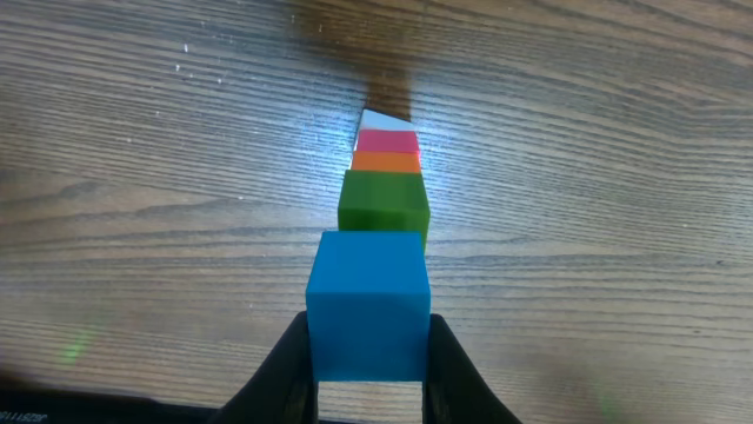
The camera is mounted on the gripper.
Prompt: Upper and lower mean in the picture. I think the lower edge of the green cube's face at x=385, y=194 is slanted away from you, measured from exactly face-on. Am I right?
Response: No

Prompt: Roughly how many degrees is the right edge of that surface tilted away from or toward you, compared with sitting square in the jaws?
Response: Toward by 3°

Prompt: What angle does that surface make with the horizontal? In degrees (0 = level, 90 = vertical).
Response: 86°

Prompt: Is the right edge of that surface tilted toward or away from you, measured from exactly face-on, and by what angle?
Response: Toward by 2°

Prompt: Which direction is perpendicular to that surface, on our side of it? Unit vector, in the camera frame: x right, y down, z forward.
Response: x=-0.03, y=-0.84, z=-0.54

